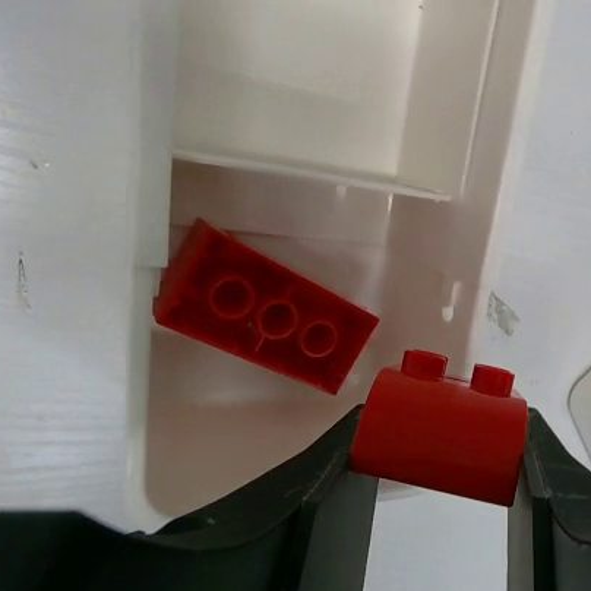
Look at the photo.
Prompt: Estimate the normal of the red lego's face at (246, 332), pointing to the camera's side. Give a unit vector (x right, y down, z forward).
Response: x=0.30, y=0.13, z=-0.95

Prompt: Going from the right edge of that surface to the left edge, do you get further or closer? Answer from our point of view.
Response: closer

